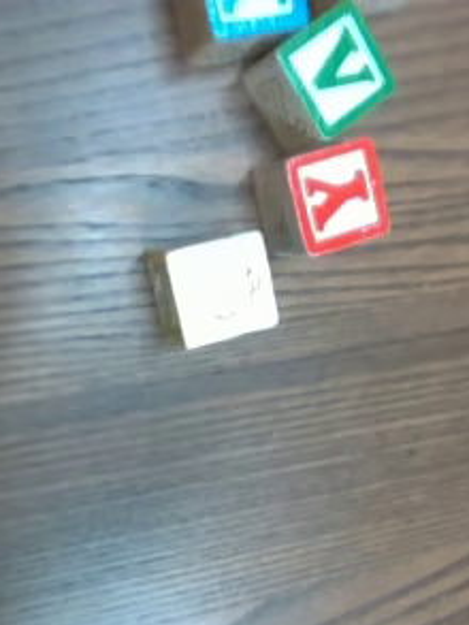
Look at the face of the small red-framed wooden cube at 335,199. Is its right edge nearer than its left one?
no
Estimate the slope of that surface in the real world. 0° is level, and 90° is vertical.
1°
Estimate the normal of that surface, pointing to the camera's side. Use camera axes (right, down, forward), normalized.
(0.31, 0.06, -0.95)
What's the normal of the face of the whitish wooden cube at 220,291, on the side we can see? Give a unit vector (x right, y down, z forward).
(0.30, 0.09, -0.95)
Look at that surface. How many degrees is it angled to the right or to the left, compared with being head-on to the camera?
16° to the right
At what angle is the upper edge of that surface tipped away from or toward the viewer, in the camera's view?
4° toward the viewer
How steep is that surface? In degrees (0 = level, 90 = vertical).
2°
